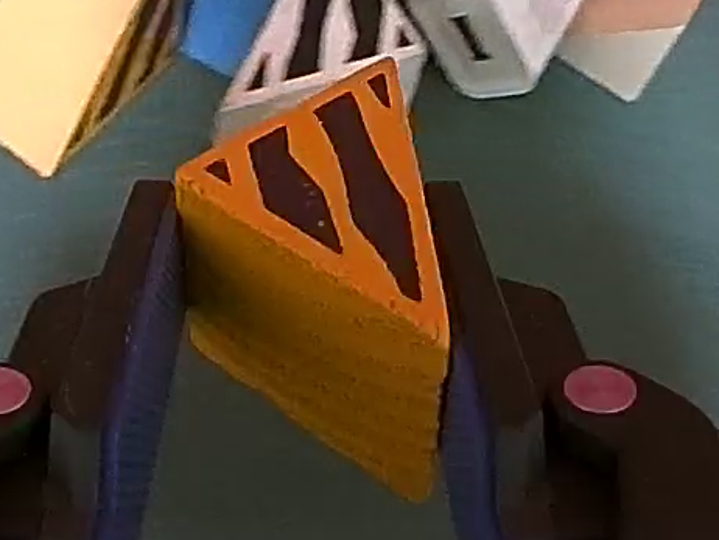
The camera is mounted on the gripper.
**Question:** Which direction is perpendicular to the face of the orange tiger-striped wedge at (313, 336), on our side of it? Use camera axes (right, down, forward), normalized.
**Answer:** (-0.60, 0.55, -0.58)

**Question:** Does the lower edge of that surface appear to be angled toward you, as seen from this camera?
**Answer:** Nope.

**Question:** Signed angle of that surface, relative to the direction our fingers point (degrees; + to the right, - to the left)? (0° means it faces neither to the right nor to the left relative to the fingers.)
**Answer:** -40

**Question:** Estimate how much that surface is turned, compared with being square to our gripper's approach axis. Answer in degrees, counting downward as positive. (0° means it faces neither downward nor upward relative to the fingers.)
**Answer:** 11

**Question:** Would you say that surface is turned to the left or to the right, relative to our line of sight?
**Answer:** To the left.

